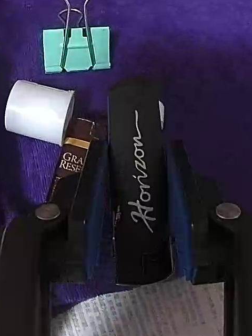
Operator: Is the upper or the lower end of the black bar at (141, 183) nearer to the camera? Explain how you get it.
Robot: Ends: lower (148, 285); upper (134, 79)
Axis, upper to lower (right, down, forward): (0.04, 0.97, -0.25)
Result: the lower end
